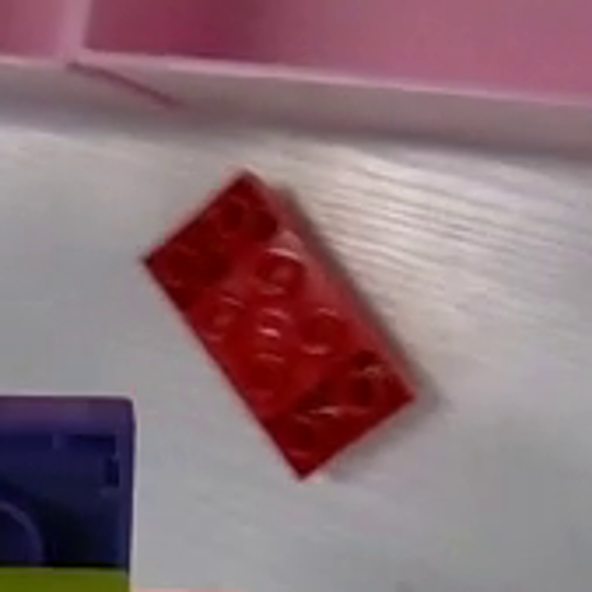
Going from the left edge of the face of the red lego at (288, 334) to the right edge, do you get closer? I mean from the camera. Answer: yes
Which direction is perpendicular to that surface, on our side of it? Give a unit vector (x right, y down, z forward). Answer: [-0.24, -0.03, -0.97]
